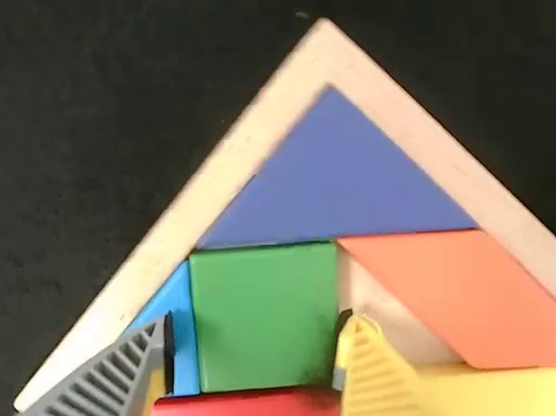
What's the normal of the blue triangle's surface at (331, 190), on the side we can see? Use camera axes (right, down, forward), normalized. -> [0.13, 0.14, -0.98]
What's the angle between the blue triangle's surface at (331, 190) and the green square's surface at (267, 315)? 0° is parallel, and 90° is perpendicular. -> 3 deg
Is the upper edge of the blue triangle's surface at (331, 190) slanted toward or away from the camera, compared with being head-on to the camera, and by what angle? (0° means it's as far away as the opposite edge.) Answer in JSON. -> {"direction": "toward", "degrees": 7}
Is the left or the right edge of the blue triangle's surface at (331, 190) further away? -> Right
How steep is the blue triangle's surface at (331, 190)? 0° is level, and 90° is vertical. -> 4 deg
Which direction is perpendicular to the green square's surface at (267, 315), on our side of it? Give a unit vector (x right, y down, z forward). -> [0.16, 0.10, -0.98]
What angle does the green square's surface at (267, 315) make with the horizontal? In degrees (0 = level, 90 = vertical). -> 2 deg
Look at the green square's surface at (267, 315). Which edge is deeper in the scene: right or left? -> Right
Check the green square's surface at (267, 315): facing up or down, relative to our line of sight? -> Down
